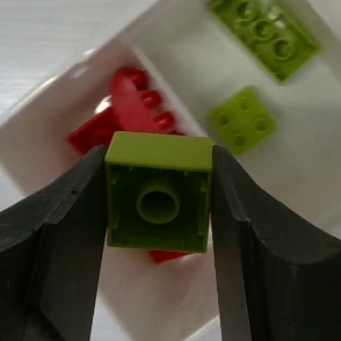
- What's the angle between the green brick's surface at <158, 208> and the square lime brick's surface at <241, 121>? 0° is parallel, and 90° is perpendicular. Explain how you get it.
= Normal (right, down, forward): [-0.07, 0.45, -0.89]
Other normal: [-0.08, 0.12, -0.99]
Result: 20°
